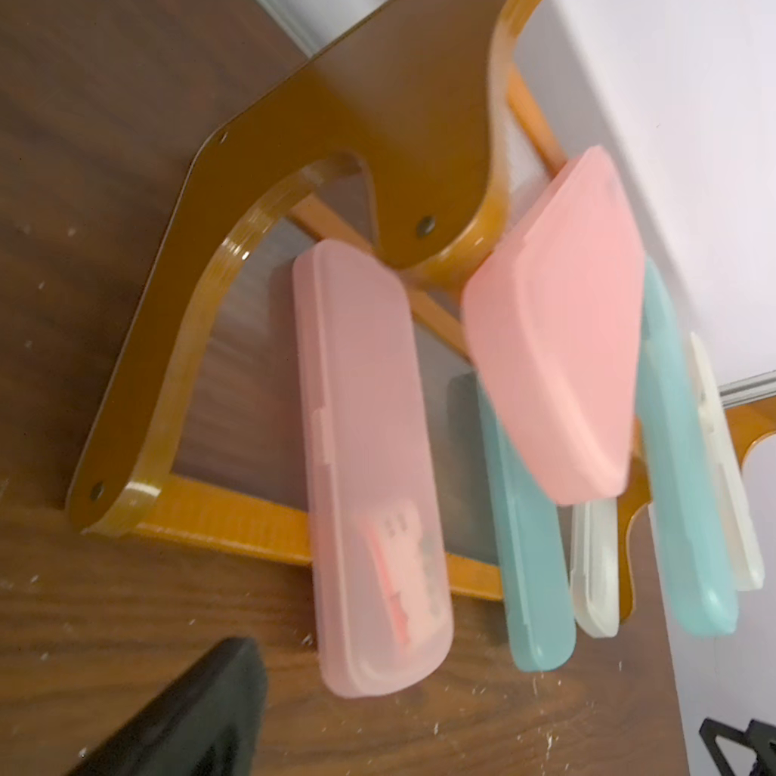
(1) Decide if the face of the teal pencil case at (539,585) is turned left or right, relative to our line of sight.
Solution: right
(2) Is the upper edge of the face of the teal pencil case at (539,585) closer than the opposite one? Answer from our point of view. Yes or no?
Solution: no
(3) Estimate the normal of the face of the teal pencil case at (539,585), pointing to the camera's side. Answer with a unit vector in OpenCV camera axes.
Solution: x=0.70, y=-0.29, z=-0.65
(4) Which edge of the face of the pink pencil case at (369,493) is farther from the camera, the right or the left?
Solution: right
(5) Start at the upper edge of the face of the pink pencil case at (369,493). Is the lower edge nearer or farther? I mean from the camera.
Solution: nearer
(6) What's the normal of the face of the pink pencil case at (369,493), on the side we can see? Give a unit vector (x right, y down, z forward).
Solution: x=0.70, y=-0.32, z=-0.64
